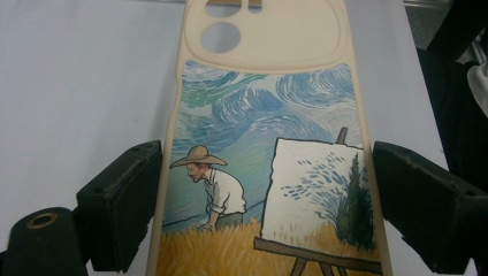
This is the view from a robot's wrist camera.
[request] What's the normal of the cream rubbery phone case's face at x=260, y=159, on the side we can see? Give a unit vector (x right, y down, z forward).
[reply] [0.01, -0.37, -0.93]
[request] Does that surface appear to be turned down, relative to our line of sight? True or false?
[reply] false
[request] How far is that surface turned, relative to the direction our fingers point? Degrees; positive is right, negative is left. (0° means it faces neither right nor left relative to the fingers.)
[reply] 1
